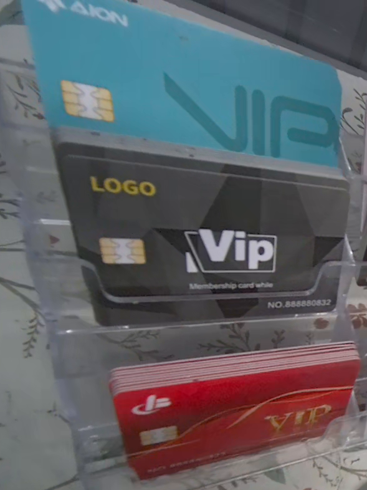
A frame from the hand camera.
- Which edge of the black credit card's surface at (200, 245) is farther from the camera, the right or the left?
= Right.
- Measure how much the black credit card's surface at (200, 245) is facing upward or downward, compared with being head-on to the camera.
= Down by 27°.
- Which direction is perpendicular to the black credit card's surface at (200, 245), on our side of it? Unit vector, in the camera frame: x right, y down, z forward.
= [0.21, 0.44, -0.87]
